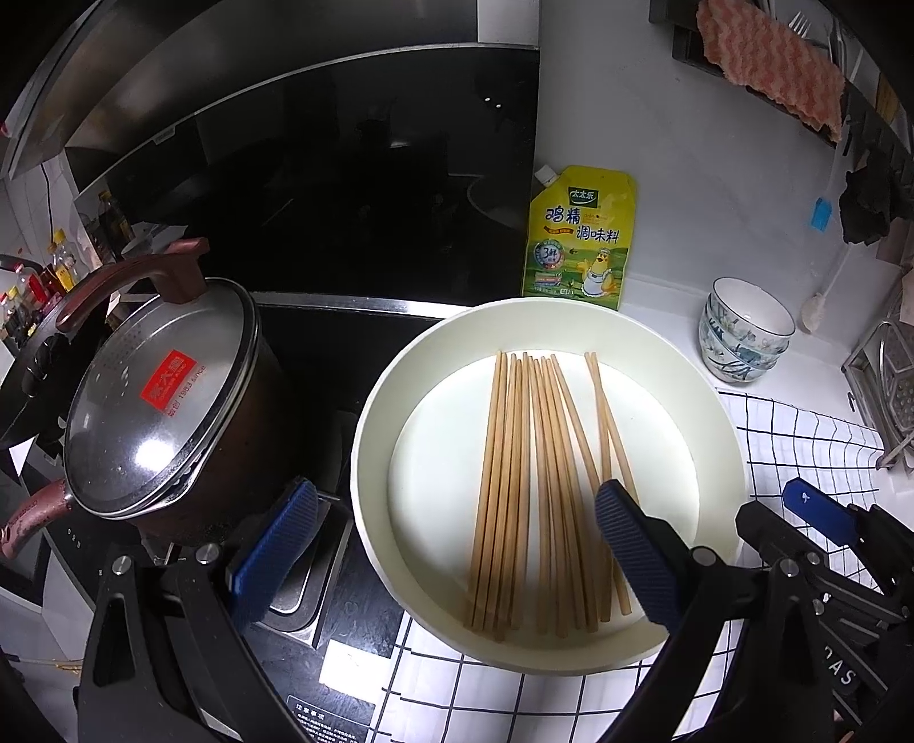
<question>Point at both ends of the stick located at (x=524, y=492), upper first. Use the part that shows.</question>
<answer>(x=525, y=352) and (x=516, y=629)</answer>
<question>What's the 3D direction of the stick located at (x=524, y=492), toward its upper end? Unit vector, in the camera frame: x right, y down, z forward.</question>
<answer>(0.11, -0.78, 0.61)</answer>
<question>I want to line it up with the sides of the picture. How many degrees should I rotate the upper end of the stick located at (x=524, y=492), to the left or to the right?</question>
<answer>turn it 2 degrees to the left</answer>
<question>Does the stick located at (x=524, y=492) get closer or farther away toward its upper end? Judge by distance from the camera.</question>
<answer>farther away</answer>
